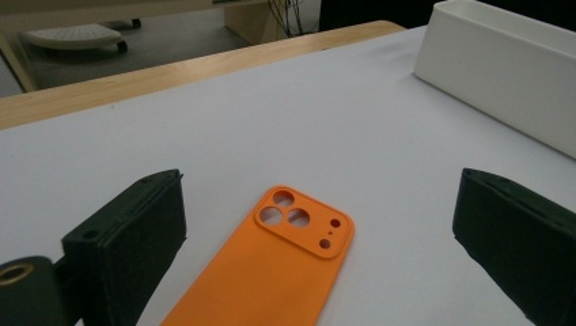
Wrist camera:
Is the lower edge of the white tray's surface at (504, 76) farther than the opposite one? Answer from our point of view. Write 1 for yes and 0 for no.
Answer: 1
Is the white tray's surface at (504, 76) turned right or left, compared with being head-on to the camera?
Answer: left
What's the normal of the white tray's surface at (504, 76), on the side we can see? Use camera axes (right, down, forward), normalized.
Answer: x=-0.77, y=0.42, z=-0.48
